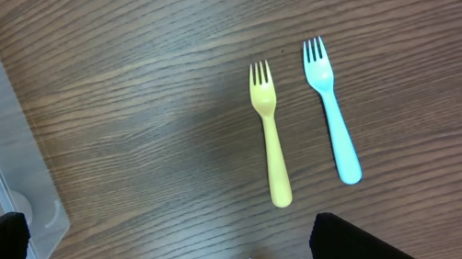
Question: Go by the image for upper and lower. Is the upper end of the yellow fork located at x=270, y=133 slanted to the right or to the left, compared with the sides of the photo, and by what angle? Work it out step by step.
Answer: Ends: upper x=256, y=62; lower x=284, y=207
Result: 11° to the left

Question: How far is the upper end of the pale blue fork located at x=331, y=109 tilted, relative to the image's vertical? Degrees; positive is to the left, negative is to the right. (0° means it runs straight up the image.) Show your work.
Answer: Ends: upper x=309, y=39; lower x=355, y=183
Result: 17

